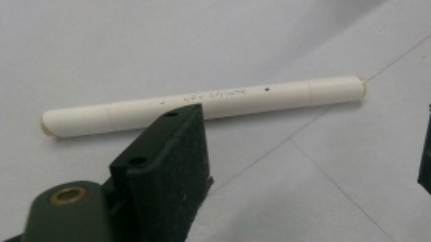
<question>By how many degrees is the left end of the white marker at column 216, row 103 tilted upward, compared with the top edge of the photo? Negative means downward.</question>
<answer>-7</answer>
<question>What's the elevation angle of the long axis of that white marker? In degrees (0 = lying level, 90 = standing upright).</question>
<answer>0 degrees</answer>
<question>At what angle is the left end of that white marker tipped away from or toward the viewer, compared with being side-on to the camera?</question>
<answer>4 degrees away</answer>
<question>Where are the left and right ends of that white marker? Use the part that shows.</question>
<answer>column 40, row 123 and column 364, row 86</answer>
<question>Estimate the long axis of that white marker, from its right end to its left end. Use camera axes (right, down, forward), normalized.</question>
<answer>x=-0.99, y=0.13, z=0.08</answer>
